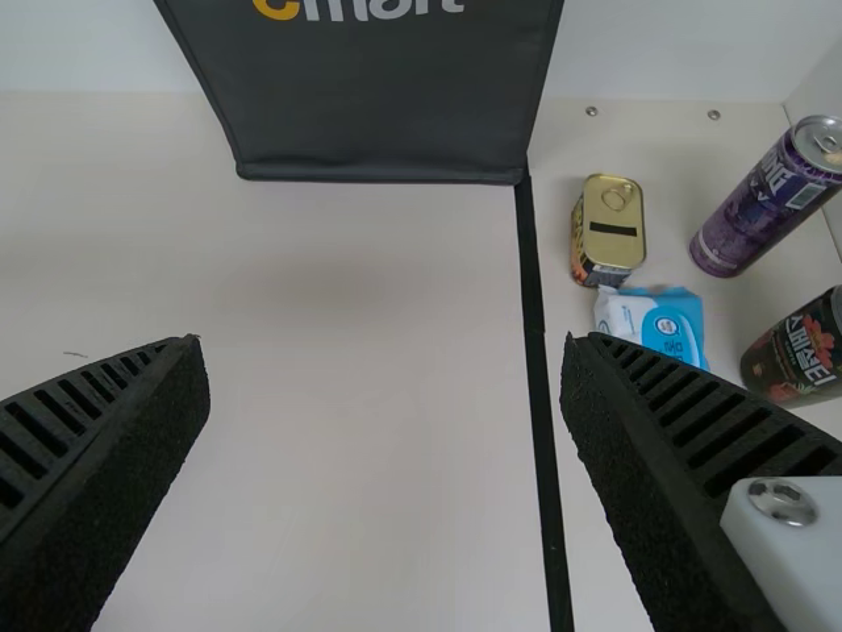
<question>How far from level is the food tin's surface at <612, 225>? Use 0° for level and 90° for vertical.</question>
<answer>2°.</answer>
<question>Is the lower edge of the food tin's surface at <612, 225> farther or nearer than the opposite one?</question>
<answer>Nearer.</answer>
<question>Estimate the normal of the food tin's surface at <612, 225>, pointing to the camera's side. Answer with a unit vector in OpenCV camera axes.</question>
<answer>[-0.01, -0.42, -0.91]</answer>
